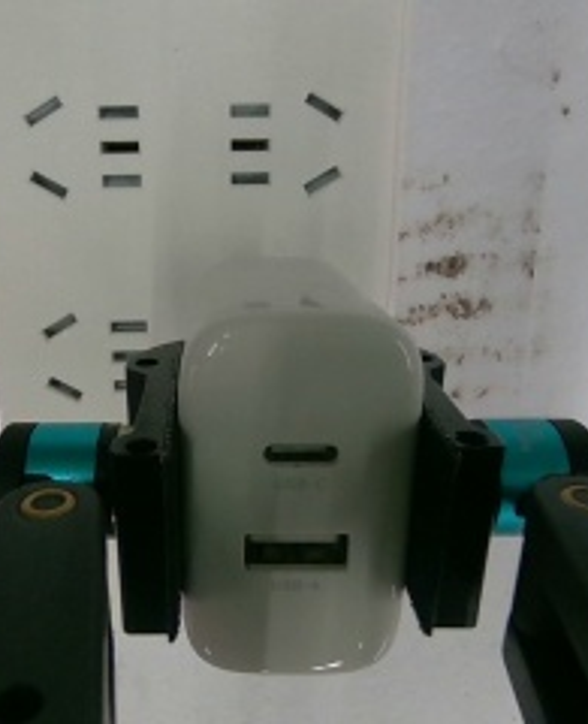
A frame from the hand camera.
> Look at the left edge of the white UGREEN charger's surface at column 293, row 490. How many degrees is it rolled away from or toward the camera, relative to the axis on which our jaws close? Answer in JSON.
{"direction": "none", "degrees": 0}
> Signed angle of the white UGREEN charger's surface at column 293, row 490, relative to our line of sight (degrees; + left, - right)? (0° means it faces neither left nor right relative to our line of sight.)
-8
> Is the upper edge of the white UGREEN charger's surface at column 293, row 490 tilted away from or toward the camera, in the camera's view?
Toward
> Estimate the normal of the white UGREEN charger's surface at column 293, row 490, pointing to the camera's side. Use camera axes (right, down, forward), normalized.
[0.12, 0.25, -0.96]
